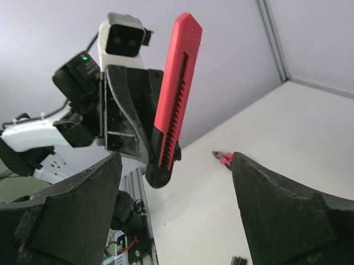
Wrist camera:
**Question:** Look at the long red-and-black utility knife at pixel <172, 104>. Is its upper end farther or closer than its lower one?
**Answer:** closer

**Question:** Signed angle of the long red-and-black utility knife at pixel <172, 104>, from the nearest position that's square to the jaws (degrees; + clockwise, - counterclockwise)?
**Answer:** 10

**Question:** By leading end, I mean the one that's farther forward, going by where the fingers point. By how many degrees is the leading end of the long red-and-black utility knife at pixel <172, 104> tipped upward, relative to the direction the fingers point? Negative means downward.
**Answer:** 67

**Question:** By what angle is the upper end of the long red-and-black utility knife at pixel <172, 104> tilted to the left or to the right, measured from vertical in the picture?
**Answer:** 10 deg right

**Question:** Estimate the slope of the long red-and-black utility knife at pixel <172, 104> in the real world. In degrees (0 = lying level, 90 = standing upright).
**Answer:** 51 deg

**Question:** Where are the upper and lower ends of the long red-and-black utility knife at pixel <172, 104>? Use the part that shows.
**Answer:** <188, 13> and <157, 188>

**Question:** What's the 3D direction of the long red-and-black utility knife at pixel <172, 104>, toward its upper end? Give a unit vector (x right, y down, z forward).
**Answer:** x=0.17, y=-0.87, z=-0.47

